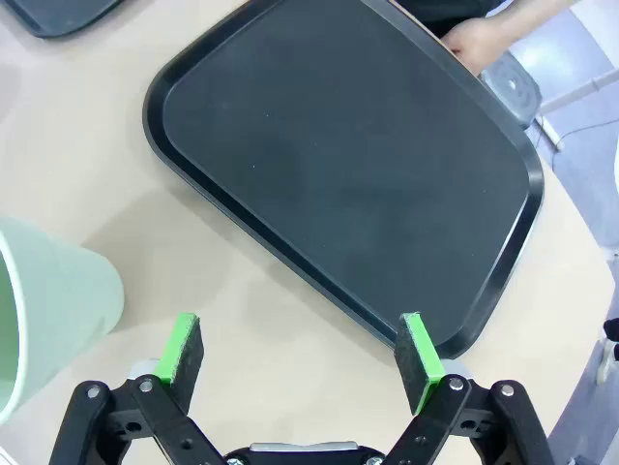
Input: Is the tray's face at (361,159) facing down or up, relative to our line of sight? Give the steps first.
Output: Normal (right, down, forward): x=0.23, y=-0.10, z=-0.97
Result: Up.
